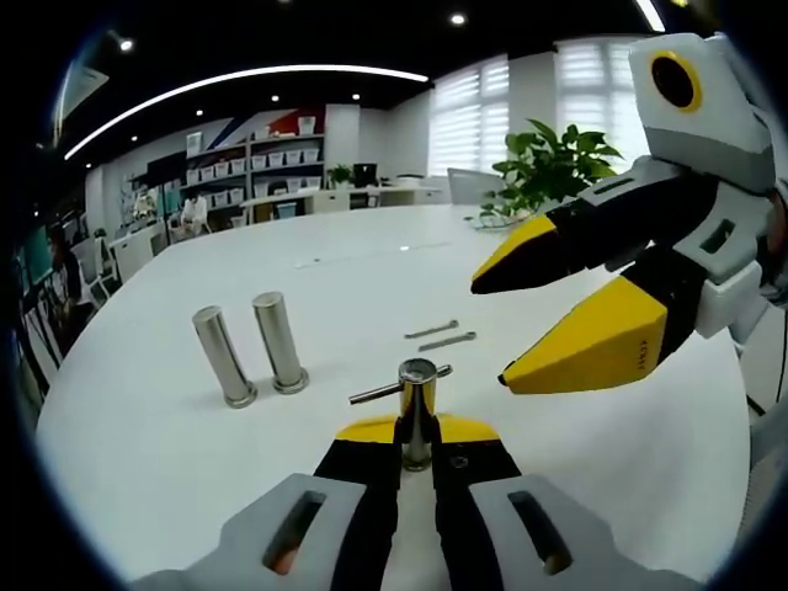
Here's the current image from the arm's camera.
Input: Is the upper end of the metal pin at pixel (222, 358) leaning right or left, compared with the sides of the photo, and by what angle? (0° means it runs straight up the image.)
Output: 22° left
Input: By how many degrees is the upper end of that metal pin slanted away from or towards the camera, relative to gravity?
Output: 2° away
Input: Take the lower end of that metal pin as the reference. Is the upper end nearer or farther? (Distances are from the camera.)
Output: nearer
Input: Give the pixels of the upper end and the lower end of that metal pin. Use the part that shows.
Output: (204, 308) and (245, 406)
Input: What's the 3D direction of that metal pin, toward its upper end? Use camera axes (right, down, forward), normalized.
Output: (-0.01, -0.91, -0.41)
